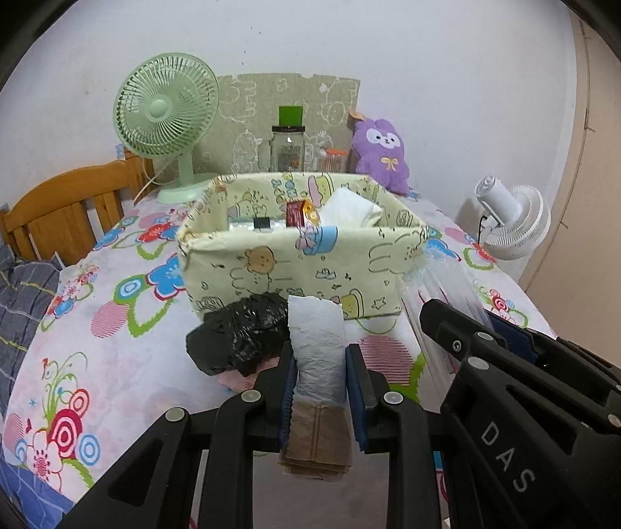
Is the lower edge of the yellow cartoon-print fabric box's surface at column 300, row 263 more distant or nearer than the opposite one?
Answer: More distant.
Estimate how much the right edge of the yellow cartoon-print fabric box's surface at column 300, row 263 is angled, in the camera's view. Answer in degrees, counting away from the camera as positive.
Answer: 10
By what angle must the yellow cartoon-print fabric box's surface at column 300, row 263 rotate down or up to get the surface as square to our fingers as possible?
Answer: Turn it 26 degrees up.
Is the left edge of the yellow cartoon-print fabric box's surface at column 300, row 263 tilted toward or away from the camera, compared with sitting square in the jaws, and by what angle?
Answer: 11 degrees toward.
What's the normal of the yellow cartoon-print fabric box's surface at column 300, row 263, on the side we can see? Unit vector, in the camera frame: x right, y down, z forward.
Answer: x=0.17, y=0.59, z=-0.79
